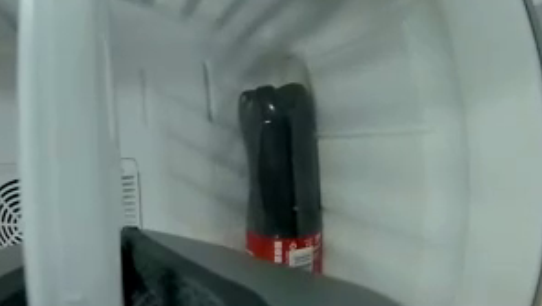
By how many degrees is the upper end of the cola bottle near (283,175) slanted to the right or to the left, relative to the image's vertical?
To the left by 2 degrees
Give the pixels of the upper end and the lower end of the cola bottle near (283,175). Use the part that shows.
(276,83) and (281,271)
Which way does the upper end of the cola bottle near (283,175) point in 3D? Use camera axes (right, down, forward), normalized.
x=-0.05, y=-1.00, z=0.01
